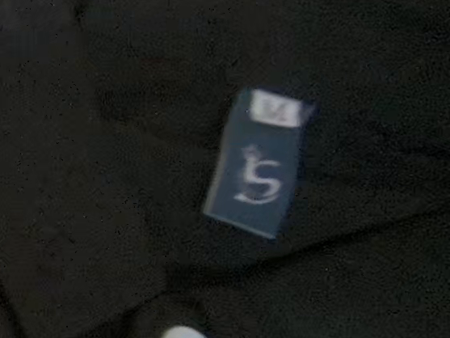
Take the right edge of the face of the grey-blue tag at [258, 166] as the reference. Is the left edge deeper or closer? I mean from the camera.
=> closer
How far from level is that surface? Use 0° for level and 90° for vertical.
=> 9°
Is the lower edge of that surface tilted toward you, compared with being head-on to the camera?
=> yes
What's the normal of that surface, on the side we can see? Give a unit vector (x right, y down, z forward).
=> x=0.43, y=-0.37, z=-0.82
